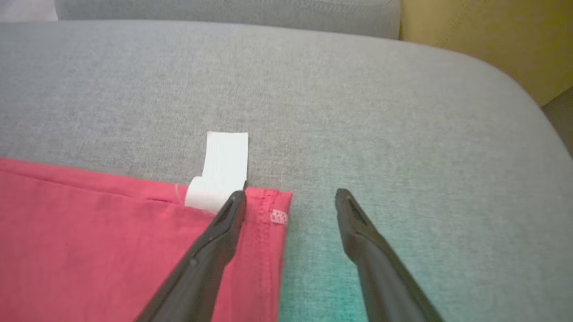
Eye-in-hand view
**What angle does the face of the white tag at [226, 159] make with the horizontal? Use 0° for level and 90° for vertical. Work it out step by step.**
Normal (right, down, forward): [0.10, -0.52, -0.85]
Up: [0.11, -0.52, -0.85]
Result: 1 degree

